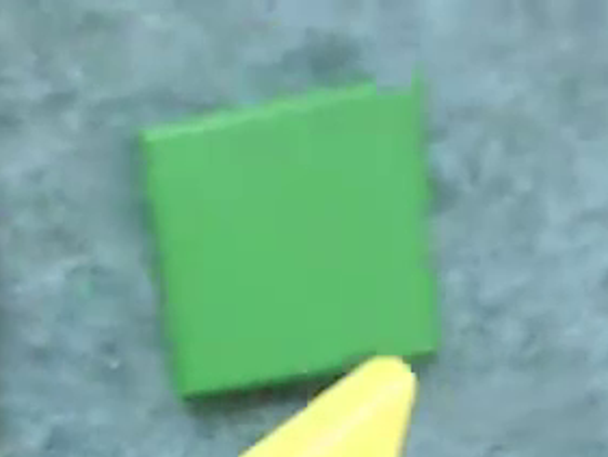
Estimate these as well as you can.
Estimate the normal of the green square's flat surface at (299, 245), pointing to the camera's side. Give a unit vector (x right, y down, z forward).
(0.19, 0.06, -0.98)
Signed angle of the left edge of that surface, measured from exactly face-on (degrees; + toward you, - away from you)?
11
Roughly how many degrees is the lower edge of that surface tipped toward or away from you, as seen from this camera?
5 degrees away
